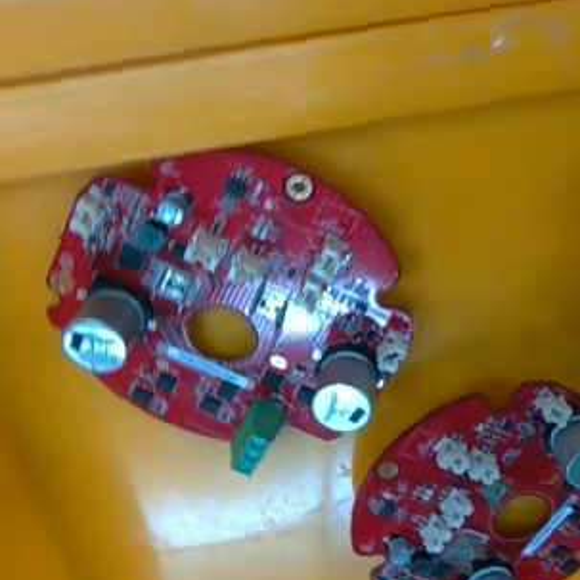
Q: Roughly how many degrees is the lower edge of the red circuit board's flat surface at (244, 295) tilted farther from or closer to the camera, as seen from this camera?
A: 32 deg farther from the camera
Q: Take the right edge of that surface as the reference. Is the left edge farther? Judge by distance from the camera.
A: yes
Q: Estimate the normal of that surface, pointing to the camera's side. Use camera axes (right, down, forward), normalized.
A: x=-0.14, y=0.52, z=-0.84
